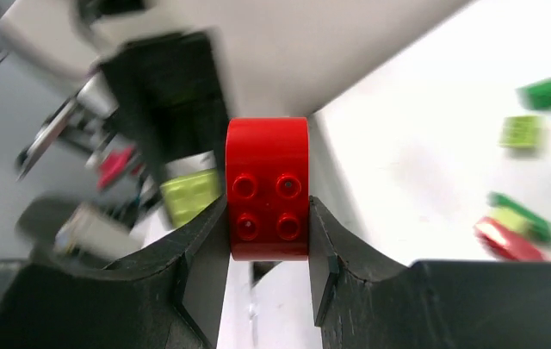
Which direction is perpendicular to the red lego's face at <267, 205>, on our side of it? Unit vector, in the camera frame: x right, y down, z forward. (-0.07, 0.22, -0.97)
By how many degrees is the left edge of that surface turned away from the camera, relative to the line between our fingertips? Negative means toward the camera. 3
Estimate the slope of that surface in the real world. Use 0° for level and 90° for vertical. 63 degrees
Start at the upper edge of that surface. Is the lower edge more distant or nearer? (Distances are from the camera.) More distant
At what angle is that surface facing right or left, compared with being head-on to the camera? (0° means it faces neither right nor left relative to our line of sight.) 6 degrees left
